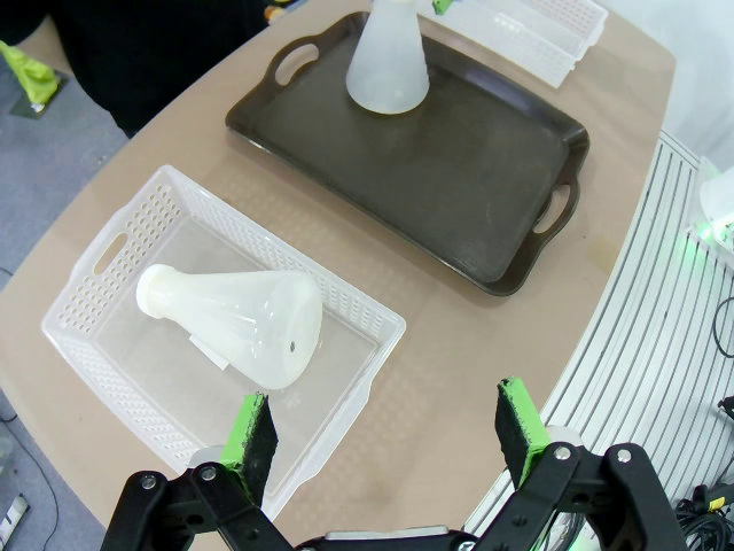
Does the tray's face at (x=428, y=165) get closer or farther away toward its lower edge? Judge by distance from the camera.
Closer
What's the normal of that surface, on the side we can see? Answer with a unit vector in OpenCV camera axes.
(0.03, -0.32, -0.95)
